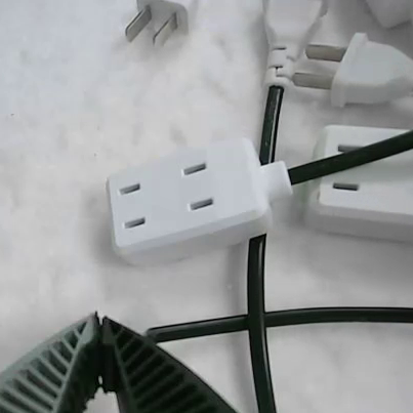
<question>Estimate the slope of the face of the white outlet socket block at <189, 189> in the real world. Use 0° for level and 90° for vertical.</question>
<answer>9°</answer>
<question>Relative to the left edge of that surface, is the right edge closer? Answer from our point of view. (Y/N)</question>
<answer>Y</answer>
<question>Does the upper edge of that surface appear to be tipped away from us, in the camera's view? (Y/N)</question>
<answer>Y</answer>
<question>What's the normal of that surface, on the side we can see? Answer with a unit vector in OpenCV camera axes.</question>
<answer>x=-0.14, y=-0.32, z=-0.94</answer>
